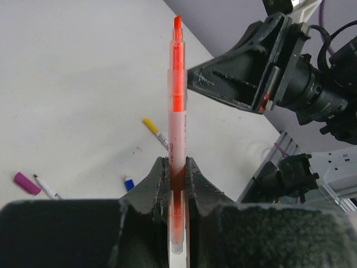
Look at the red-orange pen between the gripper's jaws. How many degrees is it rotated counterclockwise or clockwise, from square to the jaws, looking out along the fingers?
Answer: 0 deg.
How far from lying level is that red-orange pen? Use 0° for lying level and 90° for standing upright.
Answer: 40 deg.
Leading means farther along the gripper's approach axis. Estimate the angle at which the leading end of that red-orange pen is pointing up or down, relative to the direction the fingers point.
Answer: Up by 54 deg.
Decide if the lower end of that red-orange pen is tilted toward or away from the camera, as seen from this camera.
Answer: Away from the camera.
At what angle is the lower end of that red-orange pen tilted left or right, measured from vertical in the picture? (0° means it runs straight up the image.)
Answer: 0 deg.
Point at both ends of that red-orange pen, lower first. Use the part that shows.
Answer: (177,253) and (178,16)
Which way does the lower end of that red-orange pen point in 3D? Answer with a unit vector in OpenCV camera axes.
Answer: x=-0.01, y=0.97, z=0.24
